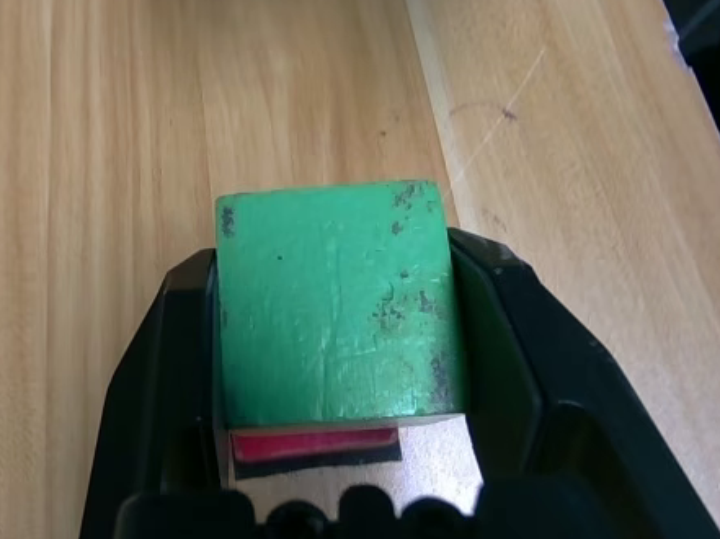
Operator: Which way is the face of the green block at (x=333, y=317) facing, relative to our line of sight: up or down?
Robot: Up
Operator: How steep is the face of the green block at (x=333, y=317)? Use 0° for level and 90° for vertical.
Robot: 5°
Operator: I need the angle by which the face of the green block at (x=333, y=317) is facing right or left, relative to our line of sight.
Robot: Right by 3°
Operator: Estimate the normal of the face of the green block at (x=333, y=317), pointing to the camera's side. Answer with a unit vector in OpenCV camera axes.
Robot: x=0.09, y=-0.24, z=-0.97
